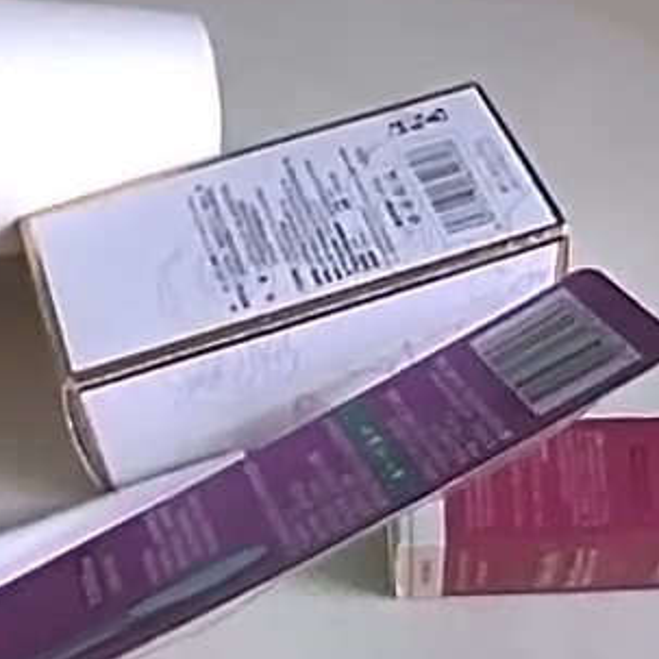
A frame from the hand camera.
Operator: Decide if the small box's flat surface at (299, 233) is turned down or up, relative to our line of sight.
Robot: up
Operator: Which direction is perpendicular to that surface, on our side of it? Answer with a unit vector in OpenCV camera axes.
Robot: (-0.05, -0.56, -0.83)
